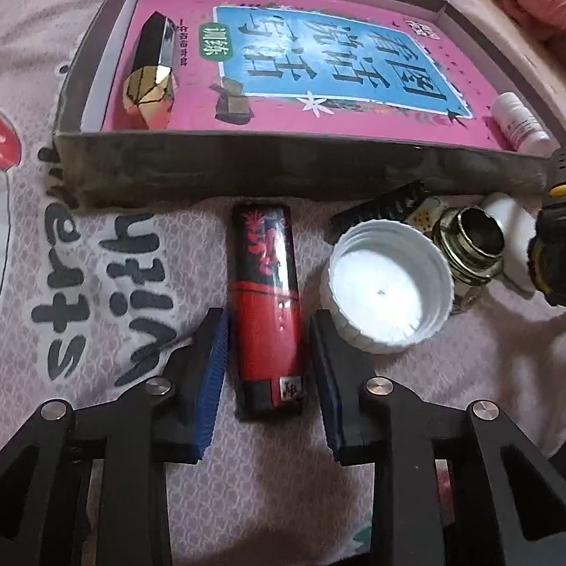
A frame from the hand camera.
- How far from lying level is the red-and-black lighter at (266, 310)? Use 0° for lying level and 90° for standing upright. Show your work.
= Ends: upper (259, 201); lower (274, 417)
Axis, lower to upper (right, down, forward): x=-0.08, y=-0.95, z=0.30
Up: x=0.24, y=-0.33, z=-0.91
Result: 1 deg
